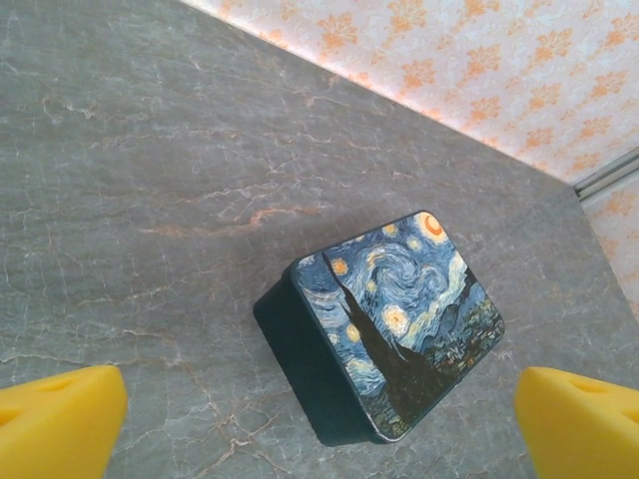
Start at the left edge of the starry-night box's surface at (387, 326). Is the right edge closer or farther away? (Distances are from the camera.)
farther away
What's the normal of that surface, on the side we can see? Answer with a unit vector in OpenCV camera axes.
x=0.48, y=-0.47, z=-0.74
